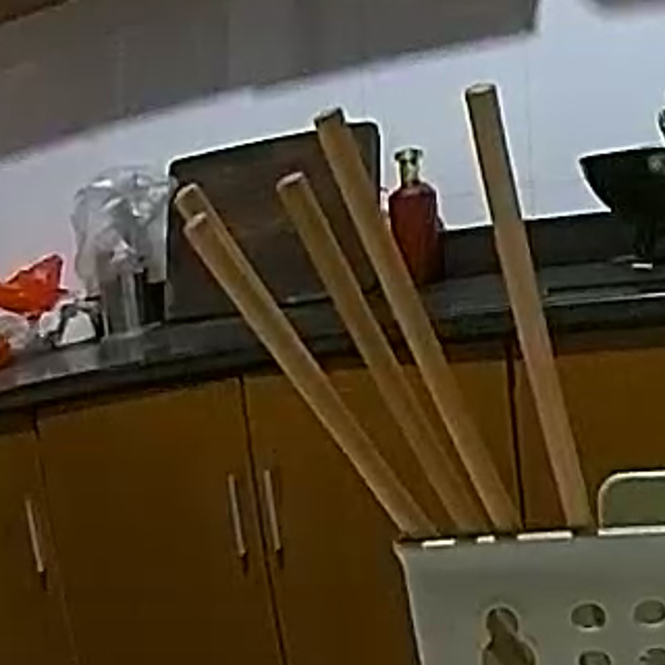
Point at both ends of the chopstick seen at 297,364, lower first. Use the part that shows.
422,536 and 178,189

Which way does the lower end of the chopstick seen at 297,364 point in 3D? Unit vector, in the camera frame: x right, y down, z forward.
x=0.56, y=0.79, z=0.24

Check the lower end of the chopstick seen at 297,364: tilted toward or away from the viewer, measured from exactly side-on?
away

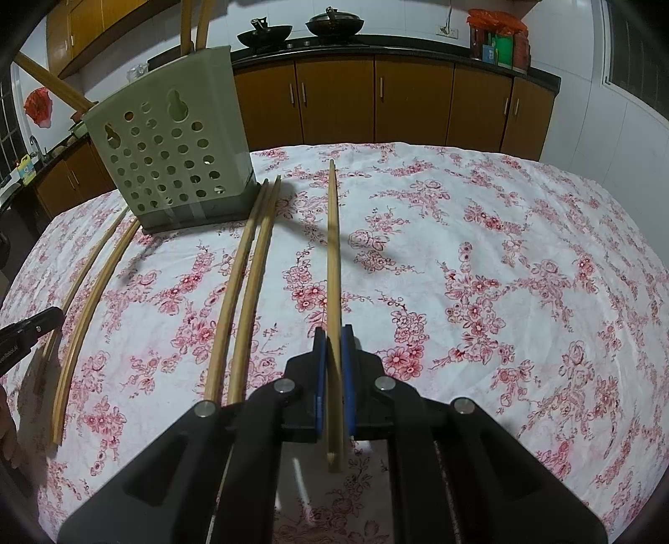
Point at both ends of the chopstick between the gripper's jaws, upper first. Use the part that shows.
332,159 and 335,472

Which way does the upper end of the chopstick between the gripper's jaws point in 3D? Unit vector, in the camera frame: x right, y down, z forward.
x=-0.01, y=-0.76, z=0.65

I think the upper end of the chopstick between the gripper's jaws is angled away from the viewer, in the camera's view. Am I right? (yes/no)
yes

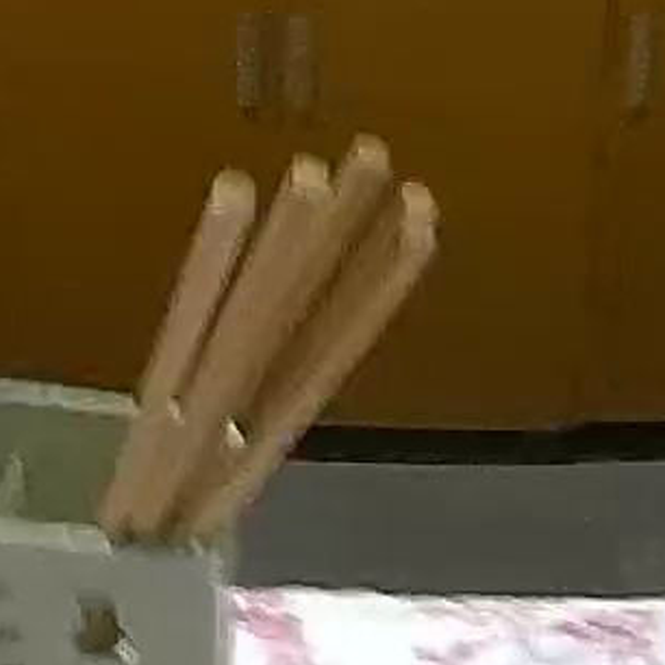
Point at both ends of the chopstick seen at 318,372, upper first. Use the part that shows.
438,196 and 195,546

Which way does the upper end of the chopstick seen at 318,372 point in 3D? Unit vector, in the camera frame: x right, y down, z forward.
x=0.41, y=-0.61, z=-0.68

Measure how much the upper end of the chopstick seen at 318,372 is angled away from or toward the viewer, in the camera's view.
46 deg toward

